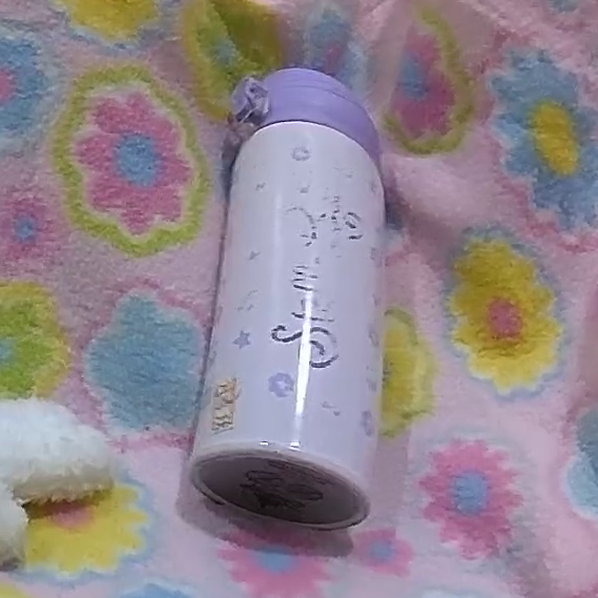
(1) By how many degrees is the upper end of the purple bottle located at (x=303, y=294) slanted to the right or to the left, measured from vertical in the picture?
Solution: 4° to the right
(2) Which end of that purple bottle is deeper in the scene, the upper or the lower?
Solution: the upper end
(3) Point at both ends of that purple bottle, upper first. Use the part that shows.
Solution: (x=308, y=71) and (x=274, y=520)
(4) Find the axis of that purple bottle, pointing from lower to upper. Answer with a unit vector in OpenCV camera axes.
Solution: [0.11, -0.80, 0.59]
